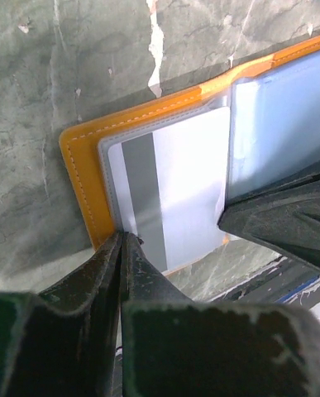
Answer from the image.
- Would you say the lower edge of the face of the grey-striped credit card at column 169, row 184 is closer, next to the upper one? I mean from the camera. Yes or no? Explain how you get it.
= Normal (right, down, forward): (0.48, 0.51, -0.71)
Result: No
